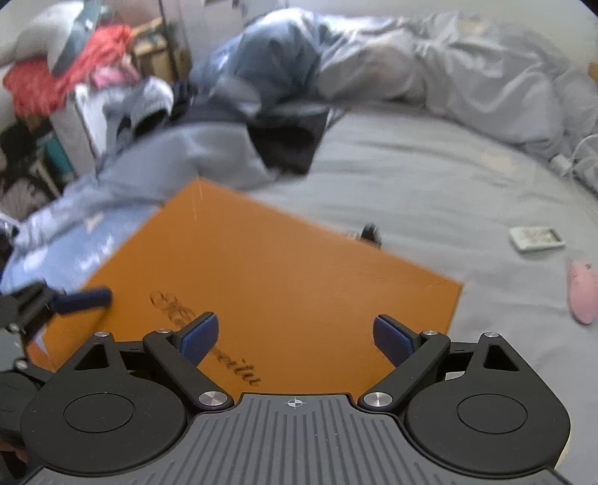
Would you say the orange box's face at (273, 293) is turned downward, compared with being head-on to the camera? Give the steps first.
Normal (right, down, forward): [-0.10, -0.66, -0.75]
Result: Nope.
